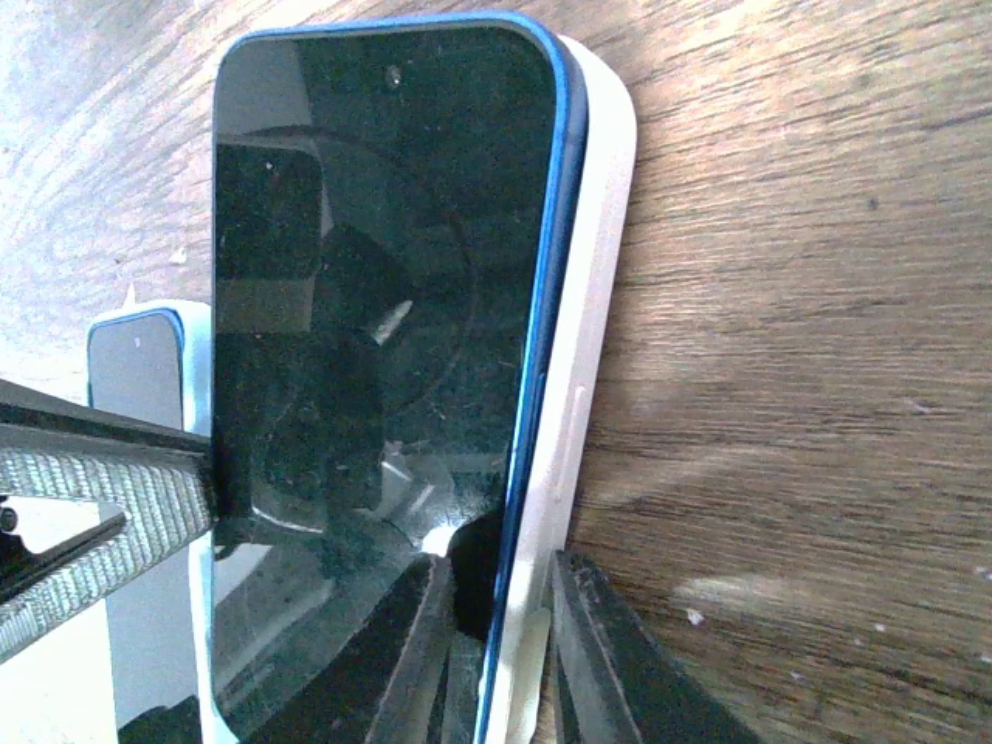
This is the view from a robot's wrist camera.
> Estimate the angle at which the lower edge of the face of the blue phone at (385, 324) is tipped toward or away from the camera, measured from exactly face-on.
4 degrees away
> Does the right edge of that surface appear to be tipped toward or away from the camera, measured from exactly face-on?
toward
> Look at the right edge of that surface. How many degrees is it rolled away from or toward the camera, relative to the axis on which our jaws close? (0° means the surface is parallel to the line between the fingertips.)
31 degrees toward
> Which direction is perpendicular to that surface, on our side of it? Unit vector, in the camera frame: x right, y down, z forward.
x=-0.53, y=0.11, z=-0.84
